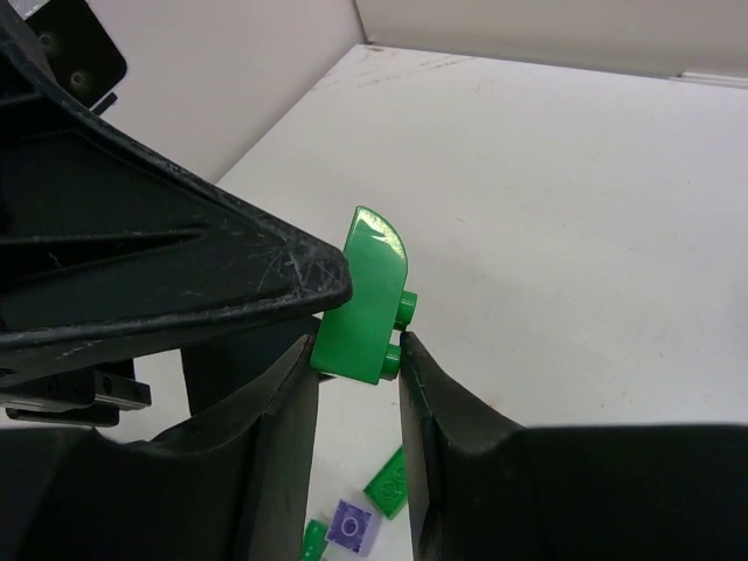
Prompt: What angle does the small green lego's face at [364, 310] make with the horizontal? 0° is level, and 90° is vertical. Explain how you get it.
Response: Normal (right, down, forward): x=0.01, y=-0.24, z=-0.97
Up: x=-0.33, y=-0.55, z=-0.77
Result: 29 degrees

